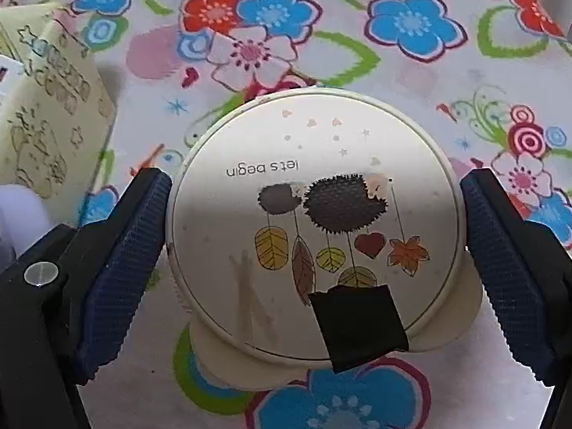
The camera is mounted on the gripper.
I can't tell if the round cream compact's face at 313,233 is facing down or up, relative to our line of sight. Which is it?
Up.
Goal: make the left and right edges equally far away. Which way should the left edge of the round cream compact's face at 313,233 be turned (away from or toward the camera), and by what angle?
Turn it 1 degree toward the camera.
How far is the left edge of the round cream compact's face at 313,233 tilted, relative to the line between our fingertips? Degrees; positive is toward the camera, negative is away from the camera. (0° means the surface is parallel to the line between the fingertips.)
-1
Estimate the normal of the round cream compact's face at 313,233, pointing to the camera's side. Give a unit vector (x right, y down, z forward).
[-0.08, -0.30, -0.95]
